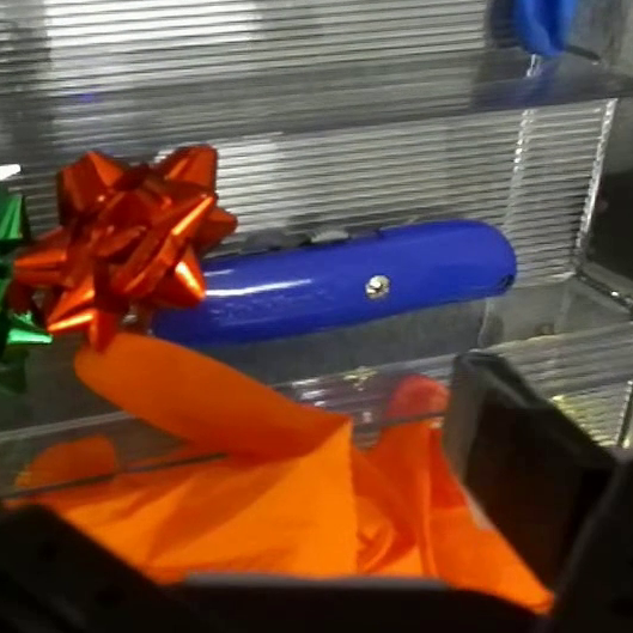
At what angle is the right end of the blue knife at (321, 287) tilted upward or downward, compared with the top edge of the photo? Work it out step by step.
Ends: right (511, 244); left (151, 325)
Result: 13° up
